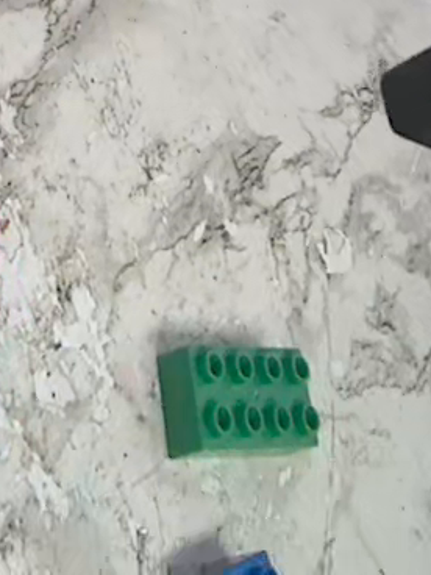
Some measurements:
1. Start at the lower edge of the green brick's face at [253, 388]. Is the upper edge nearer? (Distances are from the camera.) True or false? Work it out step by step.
Normal (right, down, forward): x=0.67, y=-0.29, z=-0.69
Result: false
